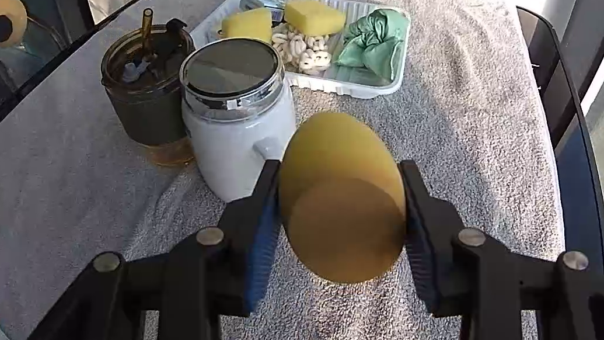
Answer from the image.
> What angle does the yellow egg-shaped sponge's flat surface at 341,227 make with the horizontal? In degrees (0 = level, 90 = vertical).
60 degrees
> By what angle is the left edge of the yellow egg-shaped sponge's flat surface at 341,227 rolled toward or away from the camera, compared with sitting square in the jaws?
2 degrees away
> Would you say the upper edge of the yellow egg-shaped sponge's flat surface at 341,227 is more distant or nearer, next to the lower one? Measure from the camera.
nearer
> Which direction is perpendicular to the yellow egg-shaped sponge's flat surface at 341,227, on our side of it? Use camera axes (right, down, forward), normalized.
x=-0.14, y=0.38, z=-0.92
